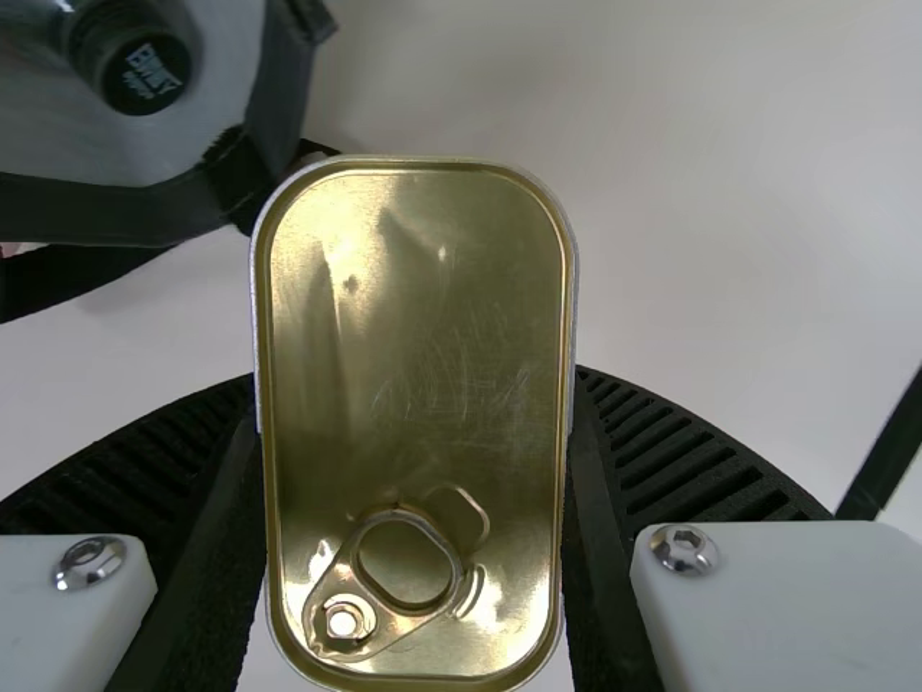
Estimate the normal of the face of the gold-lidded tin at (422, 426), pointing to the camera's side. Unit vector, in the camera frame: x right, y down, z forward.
[0.00, 0.07, -1.00]
